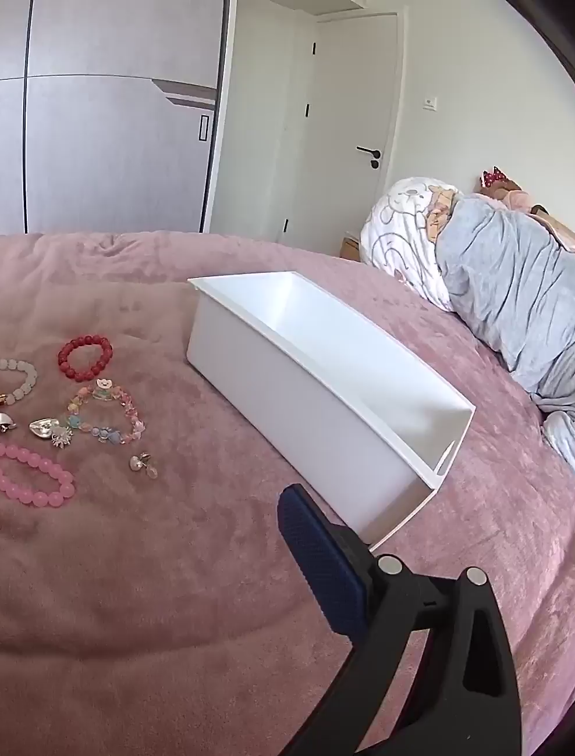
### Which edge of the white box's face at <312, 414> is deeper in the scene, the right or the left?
Left

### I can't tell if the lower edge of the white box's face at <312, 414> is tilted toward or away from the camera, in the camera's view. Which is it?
Away

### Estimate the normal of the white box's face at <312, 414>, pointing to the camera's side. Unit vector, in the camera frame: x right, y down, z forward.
x=-0.64, y=0.32, z=-0.70

